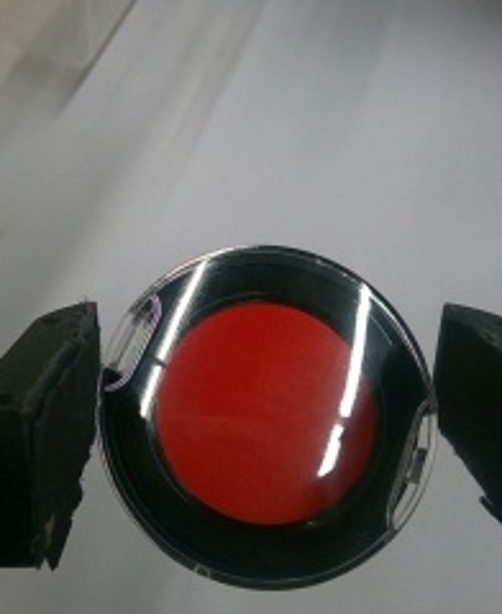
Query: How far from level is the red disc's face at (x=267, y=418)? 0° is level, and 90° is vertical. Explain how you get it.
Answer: Normal (right, down, forward): [0.14, -0.33, -0.93]
Up: [0.17, -0.45, -0.88]
Result: 8°
